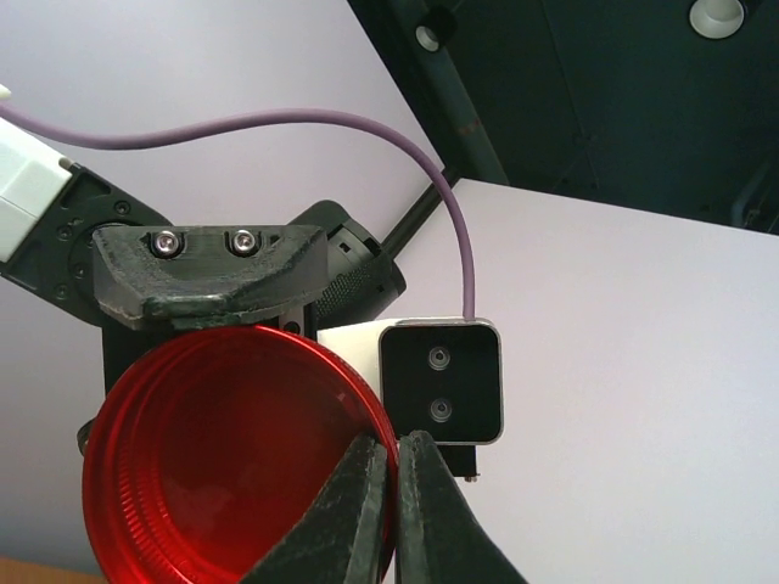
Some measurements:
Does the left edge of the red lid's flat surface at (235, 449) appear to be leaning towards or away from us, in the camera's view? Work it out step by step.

Normal (right, down, forward): [-0.11, 0.07, -0.99]
Result: Away from us.

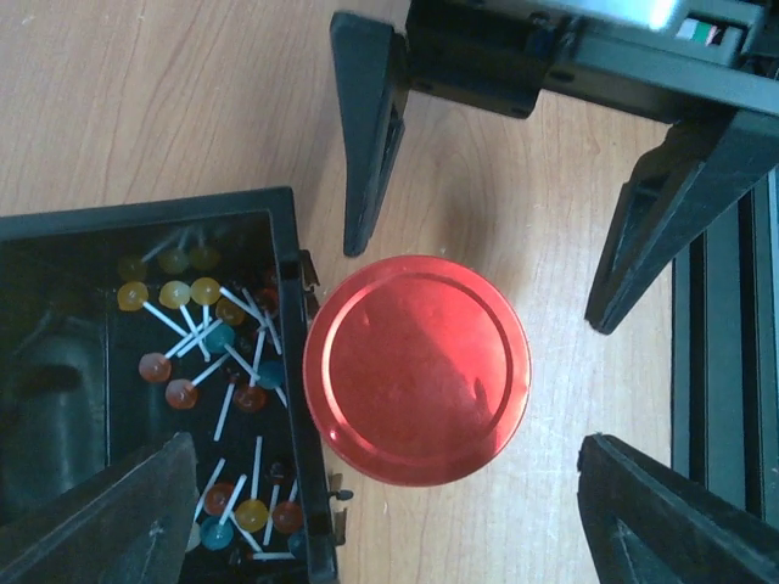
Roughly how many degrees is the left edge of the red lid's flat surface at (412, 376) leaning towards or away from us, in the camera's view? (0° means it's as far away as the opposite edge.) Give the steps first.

Normal (right, down, forward): [0.05, -0.24, -0.97]
Result: Towards us by 5°.

